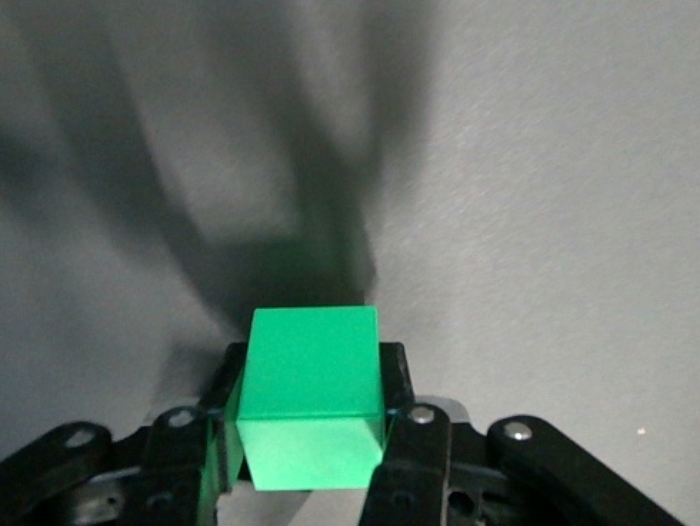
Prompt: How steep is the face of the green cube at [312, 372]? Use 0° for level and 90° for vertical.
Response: 87°

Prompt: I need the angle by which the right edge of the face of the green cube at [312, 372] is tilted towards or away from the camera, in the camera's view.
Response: 3° towards

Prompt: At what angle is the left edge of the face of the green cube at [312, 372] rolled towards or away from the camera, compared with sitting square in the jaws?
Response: 1° towards

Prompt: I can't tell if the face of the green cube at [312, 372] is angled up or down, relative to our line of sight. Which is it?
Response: up

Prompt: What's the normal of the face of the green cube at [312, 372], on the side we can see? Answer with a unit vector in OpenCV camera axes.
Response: x=0.00, y=-0.71, z=-0.70

